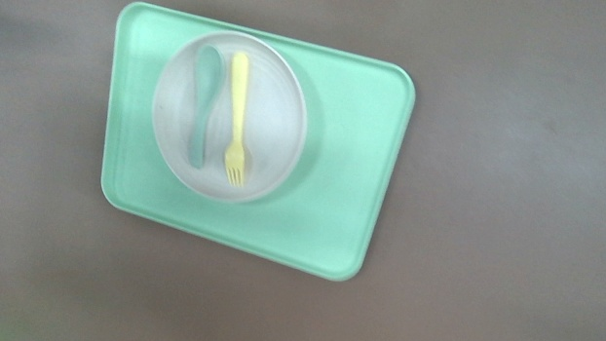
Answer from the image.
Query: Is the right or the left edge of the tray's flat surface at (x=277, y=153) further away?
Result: the left edge
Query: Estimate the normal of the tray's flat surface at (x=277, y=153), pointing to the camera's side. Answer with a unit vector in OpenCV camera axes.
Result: (-0.23, 0.09, -0.97)
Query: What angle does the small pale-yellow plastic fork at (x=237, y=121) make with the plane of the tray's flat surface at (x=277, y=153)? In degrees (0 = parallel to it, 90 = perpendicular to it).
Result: 1°
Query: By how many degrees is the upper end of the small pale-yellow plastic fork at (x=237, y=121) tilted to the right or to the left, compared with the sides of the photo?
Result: 3° to the right
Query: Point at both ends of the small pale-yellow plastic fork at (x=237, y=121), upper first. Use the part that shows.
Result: (x=241, y=52) and (x=233, y=186)
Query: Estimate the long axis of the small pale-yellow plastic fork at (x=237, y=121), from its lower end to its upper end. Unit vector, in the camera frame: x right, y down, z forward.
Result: (0.10, -0.99, -0.10)
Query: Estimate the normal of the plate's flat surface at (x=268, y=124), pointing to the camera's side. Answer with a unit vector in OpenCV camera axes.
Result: (-0.20, 0.09, -0.98)
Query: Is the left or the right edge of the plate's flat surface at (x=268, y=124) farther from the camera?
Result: the left edge
